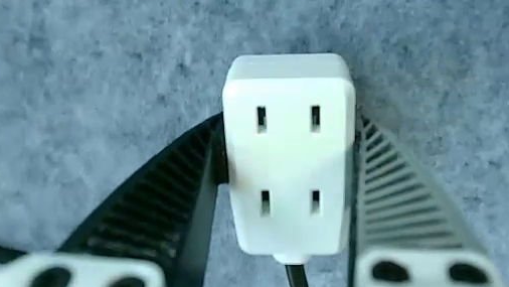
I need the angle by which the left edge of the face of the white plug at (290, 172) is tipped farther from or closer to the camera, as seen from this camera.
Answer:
Farther by 1°
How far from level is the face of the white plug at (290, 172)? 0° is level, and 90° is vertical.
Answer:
7°
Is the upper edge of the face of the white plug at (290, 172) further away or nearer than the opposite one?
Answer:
Nearer
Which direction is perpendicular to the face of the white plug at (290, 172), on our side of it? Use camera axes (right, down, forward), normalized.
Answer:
(-0.08, 0.53, -0.84)
